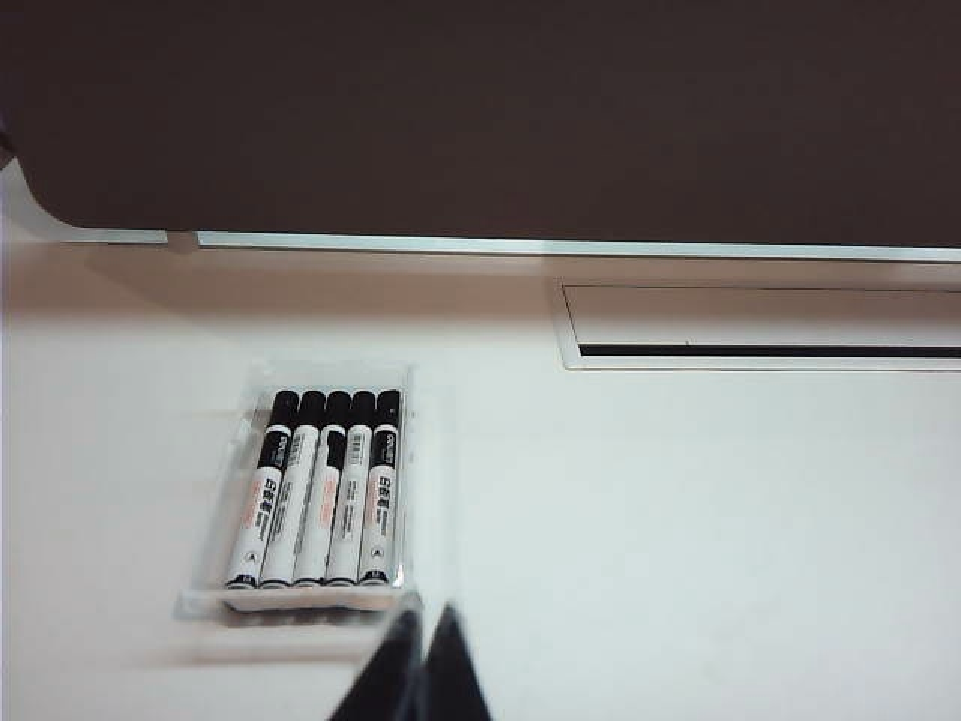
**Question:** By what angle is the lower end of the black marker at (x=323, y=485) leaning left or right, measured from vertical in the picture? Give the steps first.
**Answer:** Ends: lower (x=305, y=587); upper (x=341, y=391)
Result: 10° left

